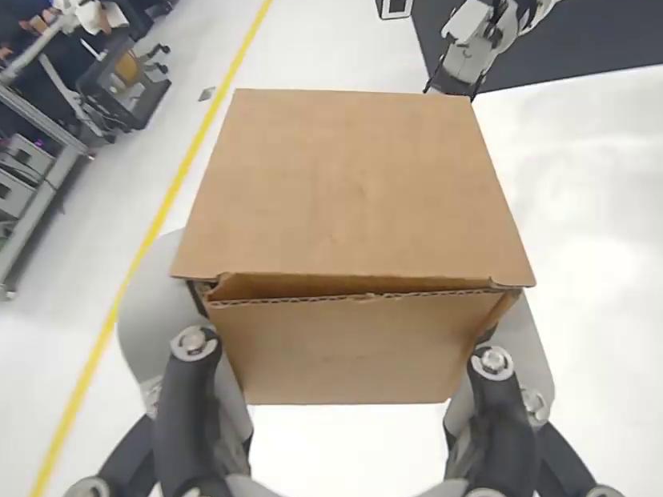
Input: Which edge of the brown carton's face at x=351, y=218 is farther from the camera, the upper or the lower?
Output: the upper edge
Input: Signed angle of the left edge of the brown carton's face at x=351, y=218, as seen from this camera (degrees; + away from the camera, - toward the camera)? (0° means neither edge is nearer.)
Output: -3
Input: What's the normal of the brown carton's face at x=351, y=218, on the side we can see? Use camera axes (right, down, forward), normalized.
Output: [-0.01, -0.63, -0.77]
